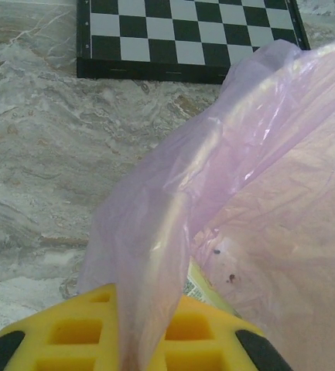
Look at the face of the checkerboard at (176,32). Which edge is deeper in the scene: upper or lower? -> Upper
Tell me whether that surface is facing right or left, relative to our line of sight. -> Right
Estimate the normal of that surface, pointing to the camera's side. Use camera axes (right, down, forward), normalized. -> [0.27, -0.31, -0.91]
